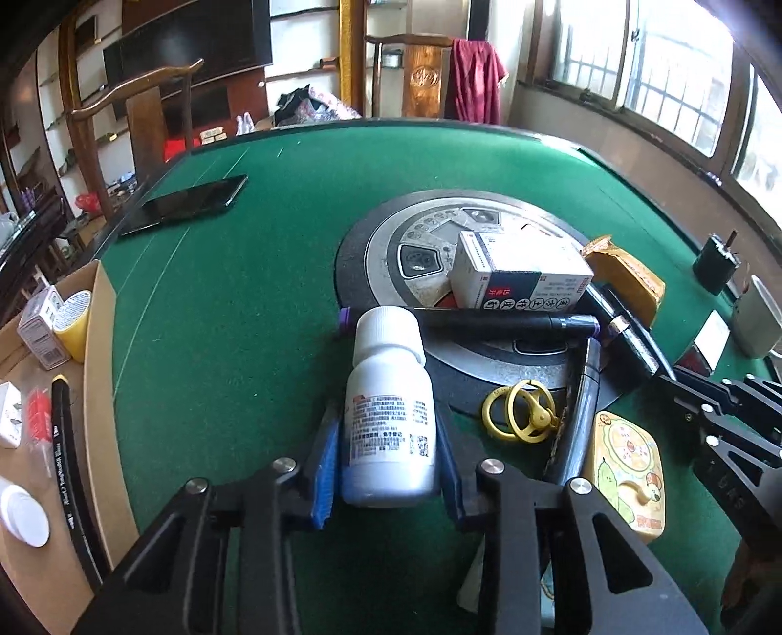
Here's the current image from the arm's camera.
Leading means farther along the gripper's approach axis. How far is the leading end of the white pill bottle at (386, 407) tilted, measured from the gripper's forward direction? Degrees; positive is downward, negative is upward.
-35
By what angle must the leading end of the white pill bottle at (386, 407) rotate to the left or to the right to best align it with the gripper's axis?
Turn it 2 deg left
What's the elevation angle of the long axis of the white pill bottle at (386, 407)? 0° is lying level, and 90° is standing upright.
2 deg
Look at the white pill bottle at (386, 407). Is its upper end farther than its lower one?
Yes
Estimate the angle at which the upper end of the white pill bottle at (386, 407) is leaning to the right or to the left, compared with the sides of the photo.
2 deg right
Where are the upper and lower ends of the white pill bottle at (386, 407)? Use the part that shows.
(389, 305) and (383, 507)
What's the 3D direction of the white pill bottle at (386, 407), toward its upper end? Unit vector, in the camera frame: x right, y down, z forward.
(0.02, -0.75, 0.67)
